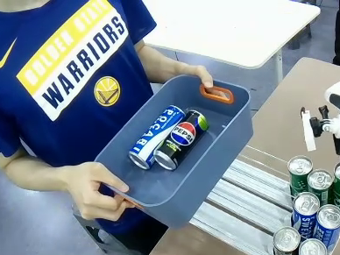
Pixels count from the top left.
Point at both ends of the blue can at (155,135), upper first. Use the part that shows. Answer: (177,107) and (134,163)
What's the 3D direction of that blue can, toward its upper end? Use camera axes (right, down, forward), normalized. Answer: (0.57, -0.74, 0.36)
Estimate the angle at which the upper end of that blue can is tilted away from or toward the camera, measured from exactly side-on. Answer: away from the camera by 18°
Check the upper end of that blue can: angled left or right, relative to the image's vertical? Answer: right
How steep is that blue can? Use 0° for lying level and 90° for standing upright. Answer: 5°
